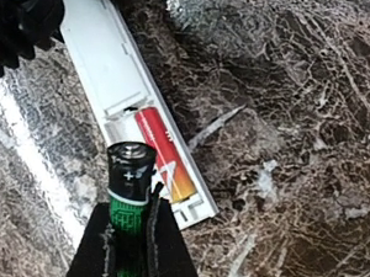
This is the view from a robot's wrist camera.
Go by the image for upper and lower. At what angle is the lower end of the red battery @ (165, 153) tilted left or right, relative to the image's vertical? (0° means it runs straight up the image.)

24 deg right

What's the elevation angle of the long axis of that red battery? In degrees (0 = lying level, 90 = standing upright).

11 deg

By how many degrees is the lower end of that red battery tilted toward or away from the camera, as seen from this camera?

3 deg away

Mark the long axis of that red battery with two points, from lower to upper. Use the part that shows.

(186, 199) and (145, 108)

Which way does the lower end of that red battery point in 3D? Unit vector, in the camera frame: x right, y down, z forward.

(0.41, 0.91, 0.04)

